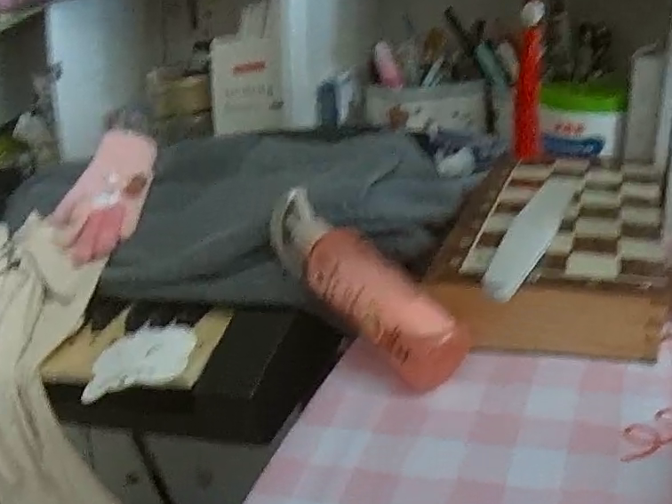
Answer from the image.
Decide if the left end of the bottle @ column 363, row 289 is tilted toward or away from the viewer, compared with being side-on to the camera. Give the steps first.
Ends: left column 272, row 210; right column 457, row 368
Axis, right to left (right, down, forward): [-0.60, -0.50, 0.62]
Result: away
